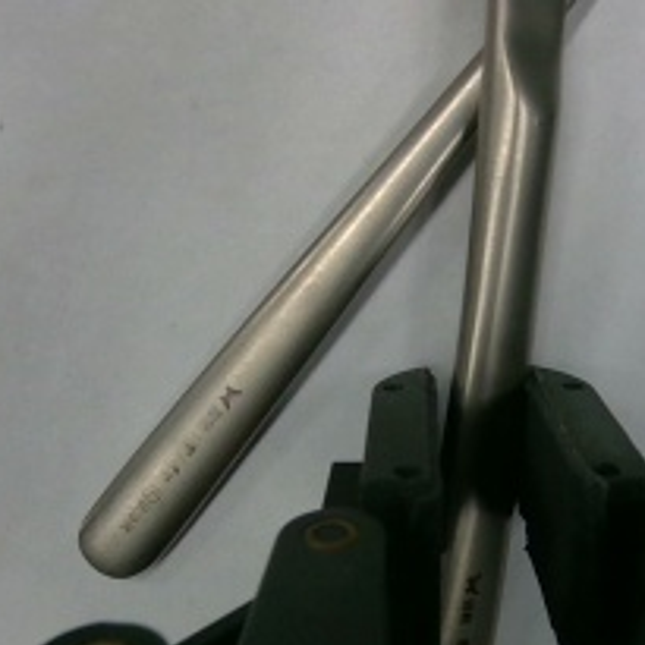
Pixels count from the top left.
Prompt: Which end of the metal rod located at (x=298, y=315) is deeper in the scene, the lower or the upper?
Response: lower

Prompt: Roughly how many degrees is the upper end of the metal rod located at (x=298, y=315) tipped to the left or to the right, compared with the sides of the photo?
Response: 38° right

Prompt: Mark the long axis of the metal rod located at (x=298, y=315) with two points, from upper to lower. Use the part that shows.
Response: (x=492, y=69) and (x=100, y=571)

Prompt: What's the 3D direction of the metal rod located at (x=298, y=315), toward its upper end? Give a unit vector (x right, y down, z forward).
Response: [0.61, -0.78, -0.12]

